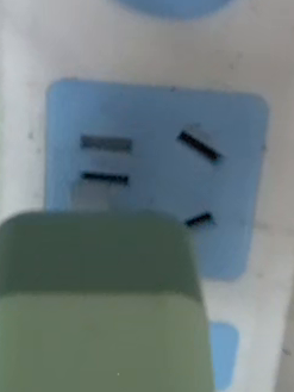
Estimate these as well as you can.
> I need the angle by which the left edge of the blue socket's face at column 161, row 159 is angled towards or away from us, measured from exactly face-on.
0°.
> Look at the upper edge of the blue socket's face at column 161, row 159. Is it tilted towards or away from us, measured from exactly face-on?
Towards.
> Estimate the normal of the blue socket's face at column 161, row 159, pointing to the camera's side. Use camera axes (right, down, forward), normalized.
x=-0.01, y=0.57, z=-0.82
